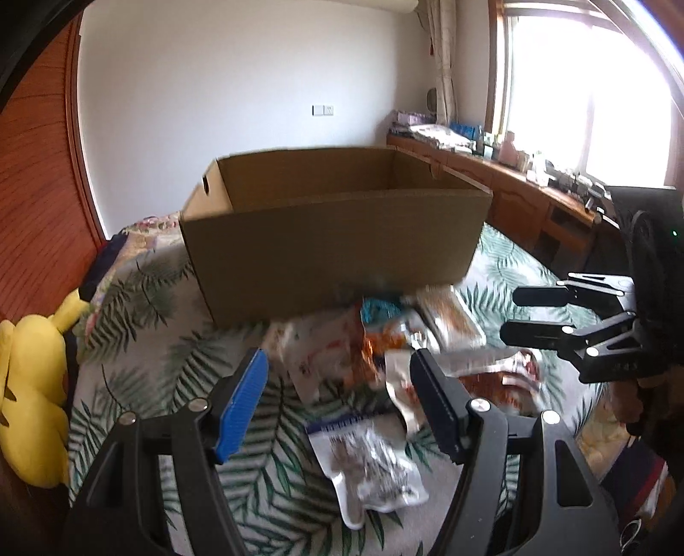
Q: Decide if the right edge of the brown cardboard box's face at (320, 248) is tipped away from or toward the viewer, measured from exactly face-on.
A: away from the viewer
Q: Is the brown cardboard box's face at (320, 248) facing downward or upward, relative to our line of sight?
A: downward
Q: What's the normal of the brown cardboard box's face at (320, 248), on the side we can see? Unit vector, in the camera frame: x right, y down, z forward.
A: (0.32, 0.62, -0.72)
